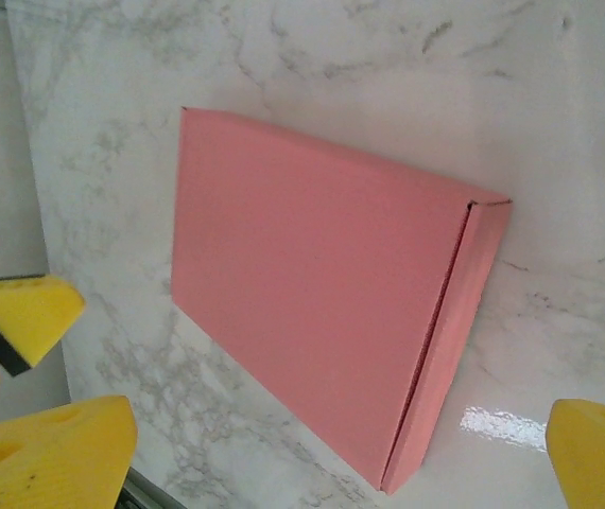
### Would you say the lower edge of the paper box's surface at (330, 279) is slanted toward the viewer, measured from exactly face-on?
no

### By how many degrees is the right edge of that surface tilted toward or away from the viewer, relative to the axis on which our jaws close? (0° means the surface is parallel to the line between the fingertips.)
42 degrees toward

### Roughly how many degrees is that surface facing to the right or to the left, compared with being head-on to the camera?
44 degrees left

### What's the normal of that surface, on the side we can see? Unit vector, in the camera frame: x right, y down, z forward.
x=-0.73, y=0.12, z=-0.67

